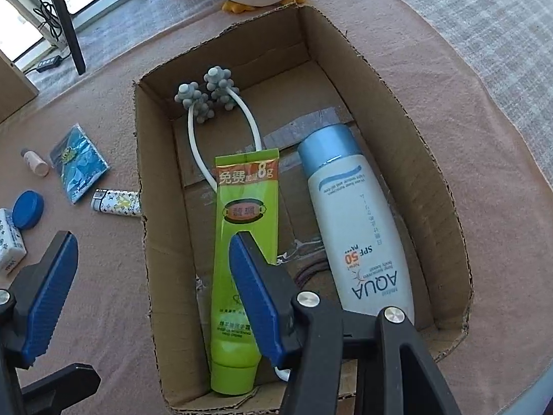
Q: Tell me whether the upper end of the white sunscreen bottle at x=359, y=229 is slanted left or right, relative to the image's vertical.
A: Left.
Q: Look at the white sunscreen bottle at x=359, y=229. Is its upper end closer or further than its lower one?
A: Further.
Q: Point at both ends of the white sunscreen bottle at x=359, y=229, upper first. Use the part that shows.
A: x=318, y=129 and x=386, y=333
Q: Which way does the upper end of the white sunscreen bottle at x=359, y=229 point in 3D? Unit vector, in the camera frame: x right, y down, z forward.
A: x=-0.26, y=-0.87, z=0.42
